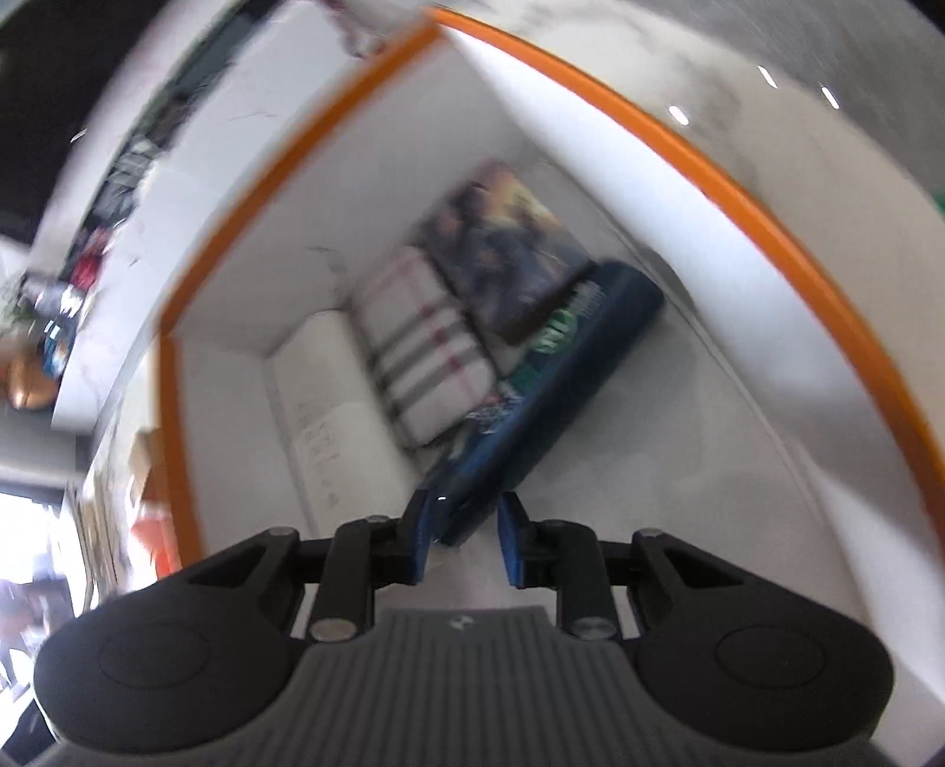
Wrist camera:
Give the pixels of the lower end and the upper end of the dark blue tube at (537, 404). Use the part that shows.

(430, 533) and (639, 271)

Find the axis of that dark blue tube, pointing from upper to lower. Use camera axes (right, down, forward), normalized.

[-0.60, 0.78, 0.16]

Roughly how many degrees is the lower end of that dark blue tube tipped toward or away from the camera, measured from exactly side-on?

7° away

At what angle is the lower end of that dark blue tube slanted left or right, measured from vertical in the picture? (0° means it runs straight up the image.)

39° left

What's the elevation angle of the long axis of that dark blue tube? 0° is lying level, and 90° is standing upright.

1°

